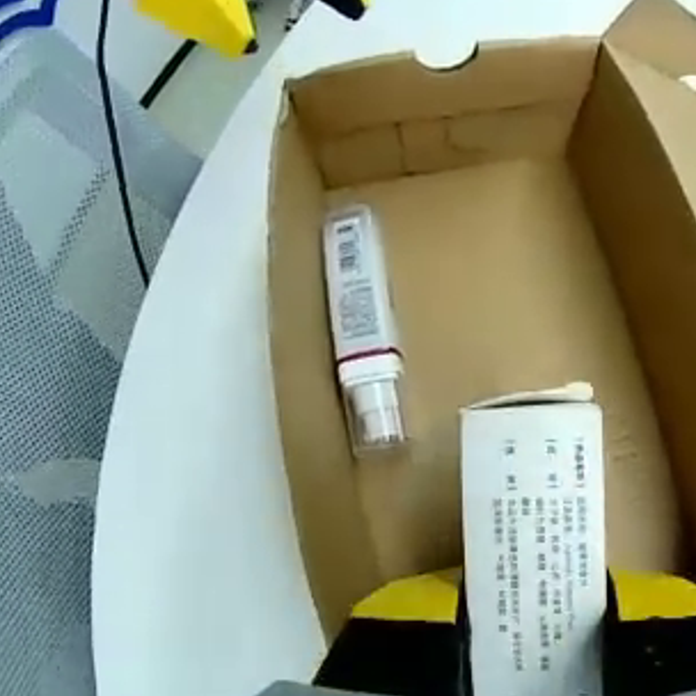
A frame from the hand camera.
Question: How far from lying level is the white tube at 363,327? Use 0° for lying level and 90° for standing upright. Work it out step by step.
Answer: Ends: upper 350,205; lower 382,447
Axis, lower to upper (right, down, forward): (-0.13, -0.95, 0.30)
Up: (-0.25, -0.31, -0.92)
Result: 3°.

